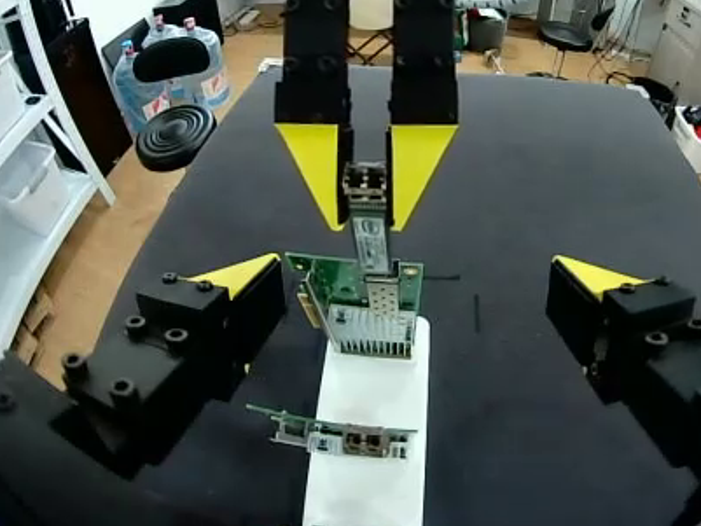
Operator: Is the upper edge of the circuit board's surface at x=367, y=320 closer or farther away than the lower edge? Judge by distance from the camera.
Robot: closer
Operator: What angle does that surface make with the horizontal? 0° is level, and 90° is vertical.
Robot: 90 deg
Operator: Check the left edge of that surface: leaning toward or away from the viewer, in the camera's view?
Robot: away
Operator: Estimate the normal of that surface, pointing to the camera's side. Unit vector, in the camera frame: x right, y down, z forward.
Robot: x=-0.14, y=0.86, z=-0.50
